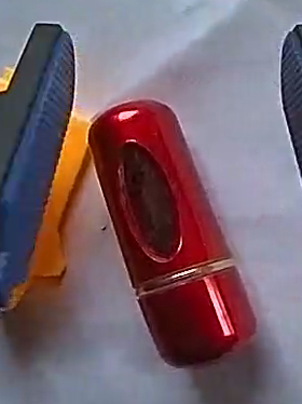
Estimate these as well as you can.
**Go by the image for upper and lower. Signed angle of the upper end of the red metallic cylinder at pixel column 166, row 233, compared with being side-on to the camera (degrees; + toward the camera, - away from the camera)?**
-7

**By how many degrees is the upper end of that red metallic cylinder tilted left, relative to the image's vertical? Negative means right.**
21

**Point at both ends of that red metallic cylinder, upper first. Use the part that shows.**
column 120, row 103 and column 216, row 359

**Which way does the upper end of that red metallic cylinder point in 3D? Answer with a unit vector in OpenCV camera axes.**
(-0.32, -0.93, 0.17)

